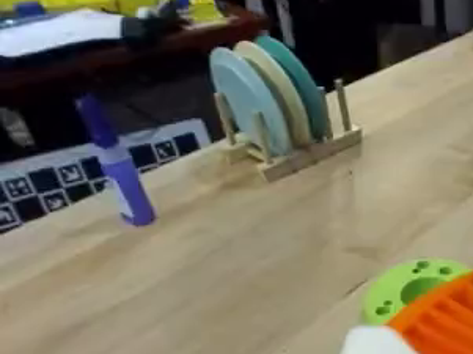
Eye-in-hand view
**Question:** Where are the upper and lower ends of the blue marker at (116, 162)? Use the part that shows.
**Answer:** (84, 95) and (145, 224)

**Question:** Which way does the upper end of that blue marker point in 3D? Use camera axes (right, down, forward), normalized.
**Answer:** x=-0.28, y=-0.90, z=-0.33

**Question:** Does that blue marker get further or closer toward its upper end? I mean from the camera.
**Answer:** closer

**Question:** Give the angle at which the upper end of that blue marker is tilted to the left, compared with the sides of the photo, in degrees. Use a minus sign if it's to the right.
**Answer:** 25

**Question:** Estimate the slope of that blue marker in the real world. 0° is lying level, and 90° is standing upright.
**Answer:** 82 deg

